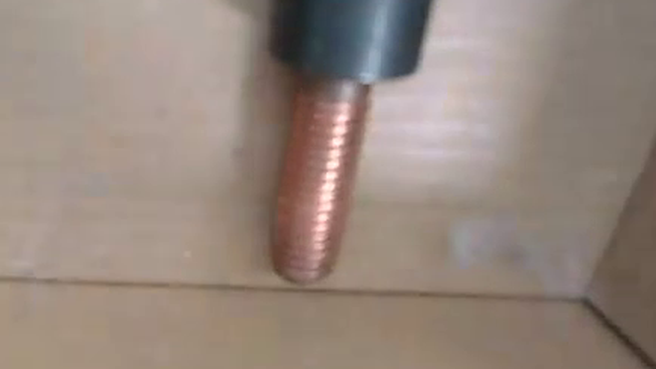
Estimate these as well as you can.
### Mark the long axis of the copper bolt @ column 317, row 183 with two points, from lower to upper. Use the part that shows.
column 300, row 283 and column 335, row 78

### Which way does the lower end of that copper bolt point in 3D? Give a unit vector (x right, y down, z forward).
[-0.15, 0.91, 0.39]

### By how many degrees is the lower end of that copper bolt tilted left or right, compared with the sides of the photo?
Left by 10 degrees.

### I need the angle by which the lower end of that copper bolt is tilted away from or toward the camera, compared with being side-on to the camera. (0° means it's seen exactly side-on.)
Away by 24 degrees.

